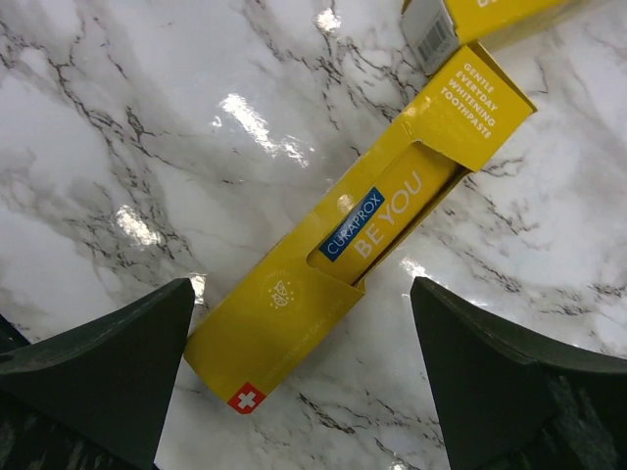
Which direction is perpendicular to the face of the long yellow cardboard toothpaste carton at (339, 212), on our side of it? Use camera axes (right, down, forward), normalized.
(0.05, -0.05, -1.00)
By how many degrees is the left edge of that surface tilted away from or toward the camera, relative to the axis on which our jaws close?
Toward by 3°
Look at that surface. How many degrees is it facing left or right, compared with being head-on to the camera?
Right by 7°
